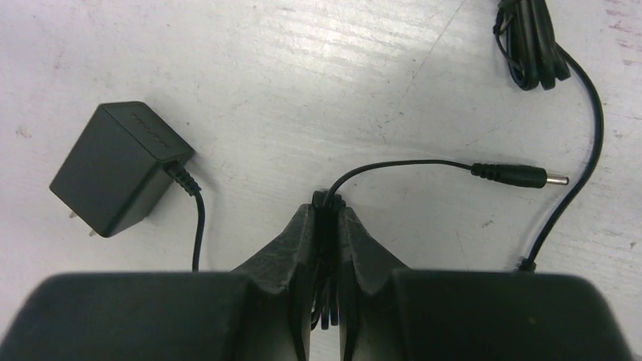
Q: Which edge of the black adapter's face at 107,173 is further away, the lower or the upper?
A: The lower edge.
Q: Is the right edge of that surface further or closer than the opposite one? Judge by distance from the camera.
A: Closer.
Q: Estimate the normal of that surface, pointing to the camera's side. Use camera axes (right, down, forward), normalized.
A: (-0.20, 0.26, -0.95)
